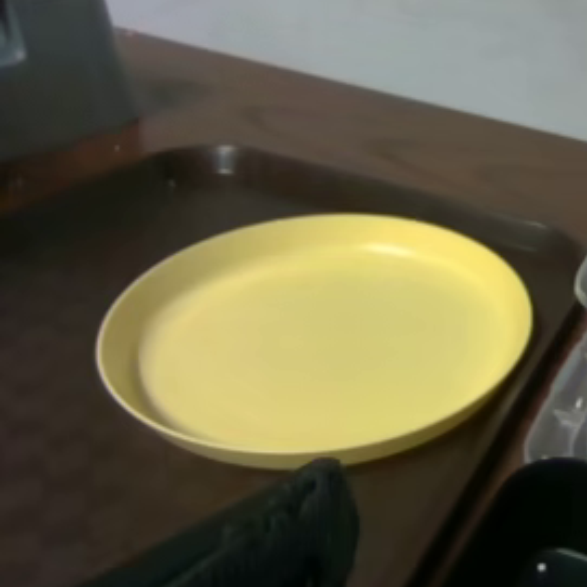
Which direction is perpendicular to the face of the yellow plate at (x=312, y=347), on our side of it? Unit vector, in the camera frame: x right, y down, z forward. x=-0.11, y=-0.81, z=-0.58
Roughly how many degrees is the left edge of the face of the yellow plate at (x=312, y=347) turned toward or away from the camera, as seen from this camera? 10 deg away from the camera.
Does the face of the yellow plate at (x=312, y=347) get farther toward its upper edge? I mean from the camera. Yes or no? Yes.
